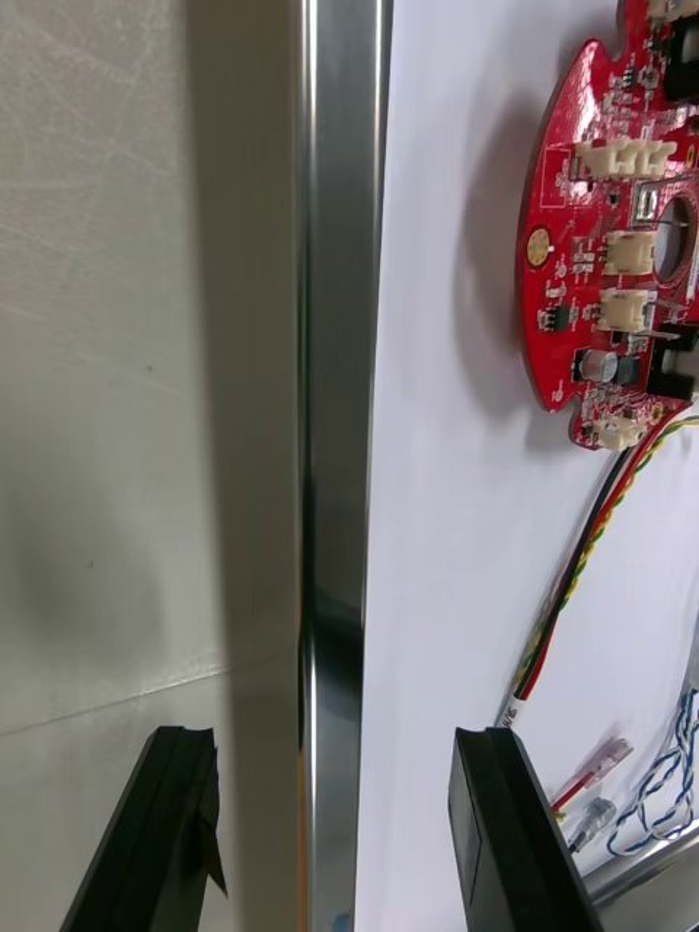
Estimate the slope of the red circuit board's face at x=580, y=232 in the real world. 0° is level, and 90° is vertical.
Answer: 3°
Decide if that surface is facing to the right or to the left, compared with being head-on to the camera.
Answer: to the right
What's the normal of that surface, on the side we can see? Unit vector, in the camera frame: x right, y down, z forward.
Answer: (0.43, 0.30, -0.85)
